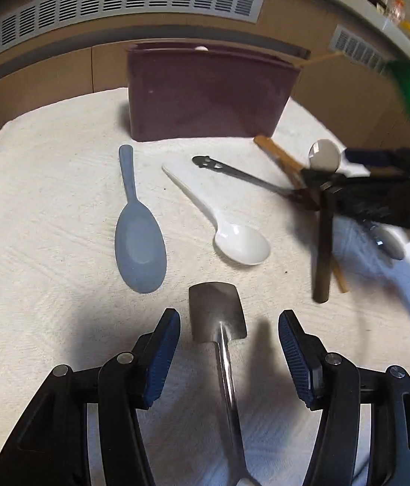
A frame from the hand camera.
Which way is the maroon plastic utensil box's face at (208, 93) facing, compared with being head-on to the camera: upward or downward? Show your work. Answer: Normal (right, down, forward): x=0.29, y=0.83, z=-0.48
Result: downward
